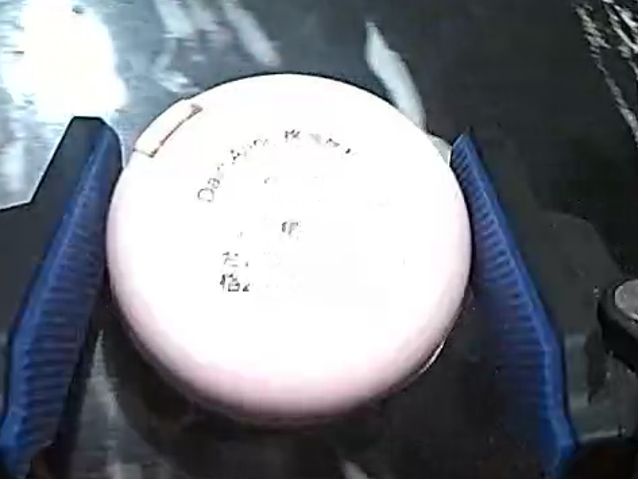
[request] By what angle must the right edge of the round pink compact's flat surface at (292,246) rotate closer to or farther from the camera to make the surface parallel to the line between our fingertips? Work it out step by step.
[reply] Normal (right, down, forward): (0.12, -0.30, -0.95)
Line between the fingertips: (1.00, -0.01, 0.07)
Result: turn it 3° closer to the camera
